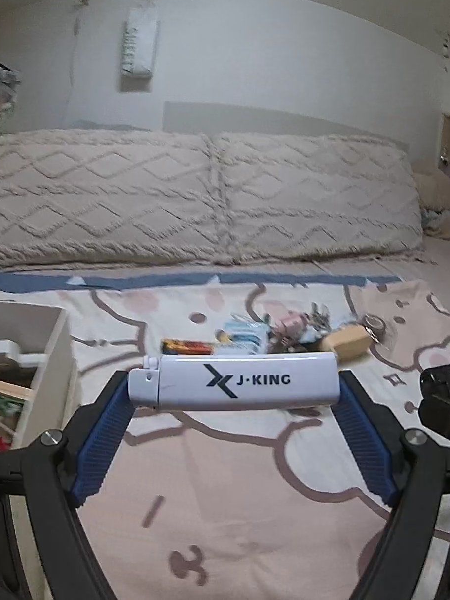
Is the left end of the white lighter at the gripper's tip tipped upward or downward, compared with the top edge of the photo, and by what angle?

Downward by 1 deg.

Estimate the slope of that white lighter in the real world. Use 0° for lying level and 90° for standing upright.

3 deg.

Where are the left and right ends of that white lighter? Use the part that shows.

[127, 382] and [339, 377]

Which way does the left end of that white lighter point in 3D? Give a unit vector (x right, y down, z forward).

[-1.00, 0.02, 0.01]

